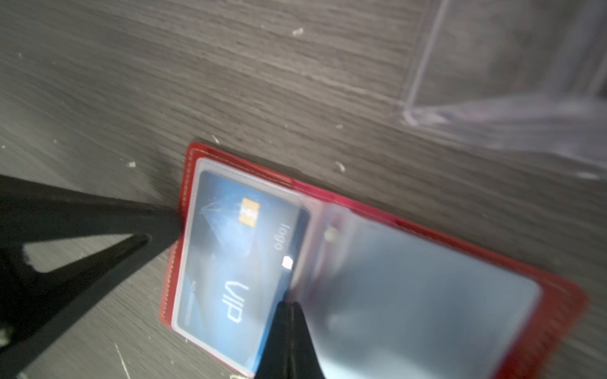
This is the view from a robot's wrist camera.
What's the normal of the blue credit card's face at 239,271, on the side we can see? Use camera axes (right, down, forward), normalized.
(-0.27, 0.13, -0.96)

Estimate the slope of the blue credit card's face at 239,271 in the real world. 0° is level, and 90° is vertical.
2 deg.

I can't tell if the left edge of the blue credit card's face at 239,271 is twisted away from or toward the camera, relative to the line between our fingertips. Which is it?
Away.

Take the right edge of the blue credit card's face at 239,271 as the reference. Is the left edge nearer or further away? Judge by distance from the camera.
Further away.

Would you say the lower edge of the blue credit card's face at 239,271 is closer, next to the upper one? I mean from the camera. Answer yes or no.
No.

